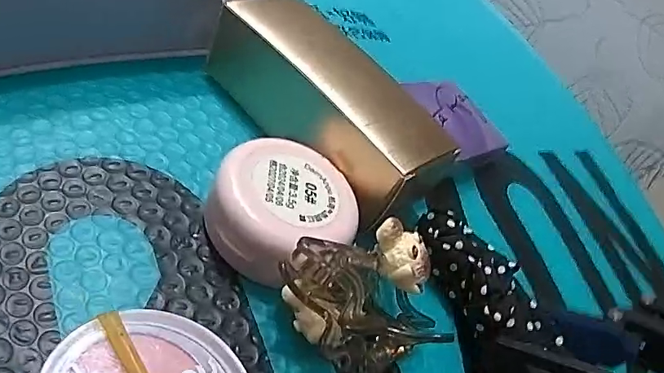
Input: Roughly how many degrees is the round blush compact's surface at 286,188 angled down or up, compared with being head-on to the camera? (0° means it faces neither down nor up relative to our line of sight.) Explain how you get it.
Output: Normal (right, down, forward): x=0.42, y=-0.62, z=-0.66
Result: 42 degrees up.
